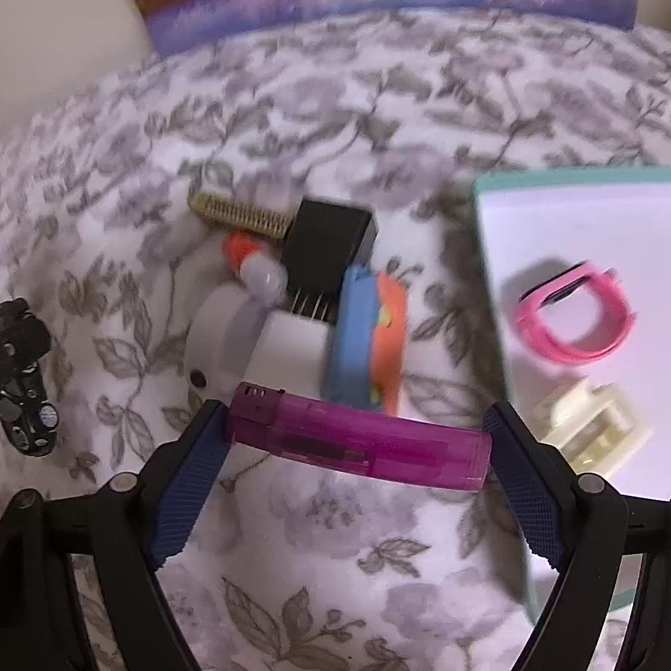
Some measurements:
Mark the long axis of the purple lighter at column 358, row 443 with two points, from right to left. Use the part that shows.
column 490, row 466 and column 229, row 408
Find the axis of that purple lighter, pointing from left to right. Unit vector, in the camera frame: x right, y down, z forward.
x=0.97, y=0.20, z=-0.16
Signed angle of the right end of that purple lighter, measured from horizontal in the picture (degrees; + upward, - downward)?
-12
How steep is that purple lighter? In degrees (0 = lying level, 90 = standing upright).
6 deg
